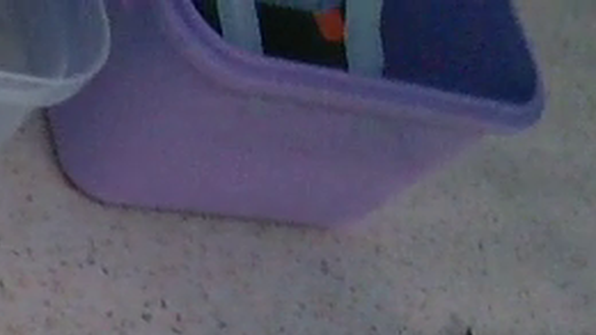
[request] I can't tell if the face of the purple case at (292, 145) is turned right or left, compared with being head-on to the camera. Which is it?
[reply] right
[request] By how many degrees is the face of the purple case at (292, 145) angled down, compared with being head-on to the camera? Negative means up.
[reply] 62
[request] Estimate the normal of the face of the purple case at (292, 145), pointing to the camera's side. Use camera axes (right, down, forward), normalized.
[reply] [0.25, 0.86, -0.44]
